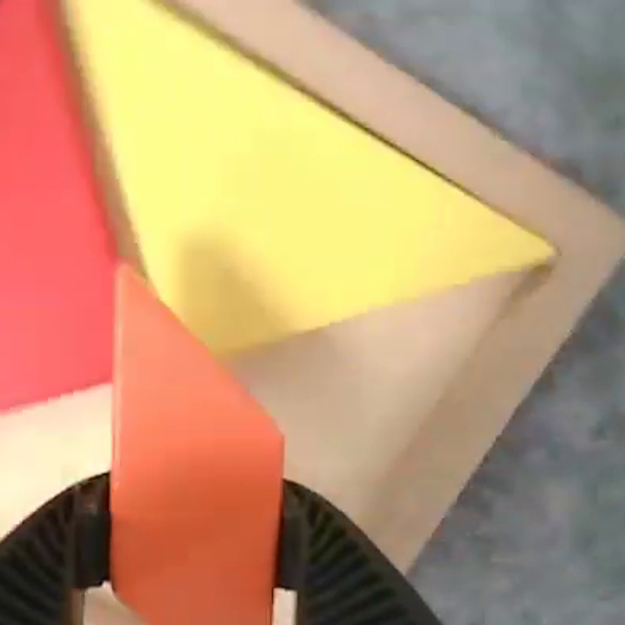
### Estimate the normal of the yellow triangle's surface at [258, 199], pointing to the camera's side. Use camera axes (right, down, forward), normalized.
[0.16, 0.16, -0.97]

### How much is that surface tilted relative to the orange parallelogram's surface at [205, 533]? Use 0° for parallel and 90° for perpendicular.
8 deg

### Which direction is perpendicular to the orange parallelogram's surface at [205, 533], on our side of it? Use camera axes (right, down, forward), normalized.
[0.16, 0.02, -0.99]

